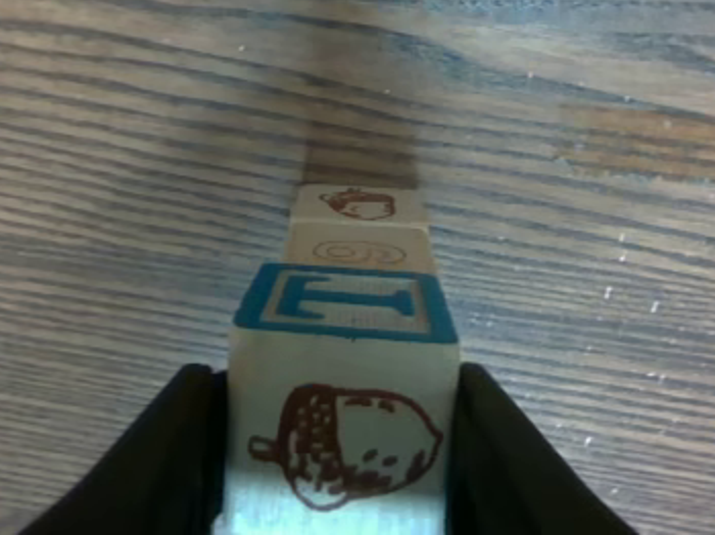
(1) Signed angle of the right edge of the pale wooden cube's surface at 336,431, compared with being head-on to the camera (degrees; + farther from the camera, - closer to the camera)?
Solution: -2
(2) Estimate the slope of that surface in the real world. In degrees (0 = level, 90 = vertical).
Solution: 19 degrees
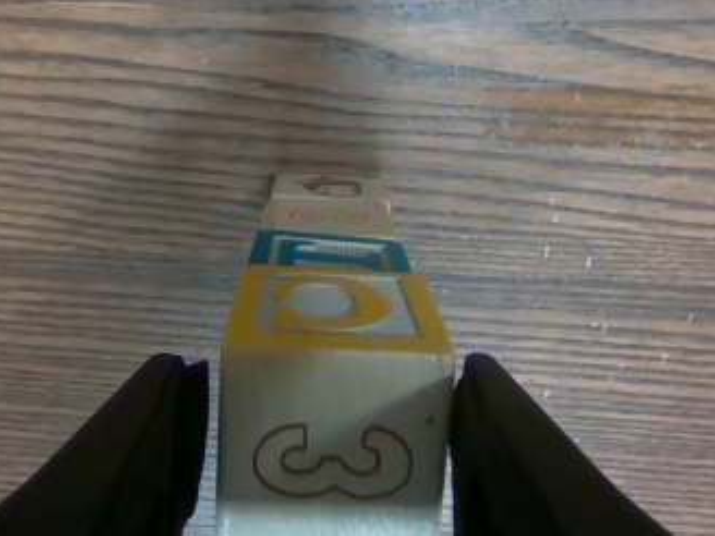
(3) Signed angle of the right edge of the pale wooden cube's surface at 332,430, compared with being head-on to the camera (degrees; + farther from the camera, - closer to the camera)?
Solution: 4
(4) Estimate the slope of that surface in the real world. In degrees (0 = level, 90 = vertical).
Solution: 10 degrees
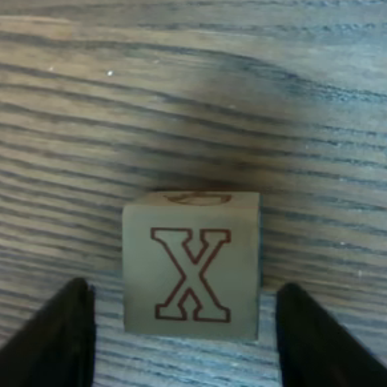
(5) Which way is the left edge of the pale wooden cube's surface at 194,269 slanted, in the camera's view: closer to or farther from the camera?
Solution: farther
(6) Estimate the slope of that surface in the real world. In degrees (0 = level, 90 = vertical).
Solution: 2 degrees
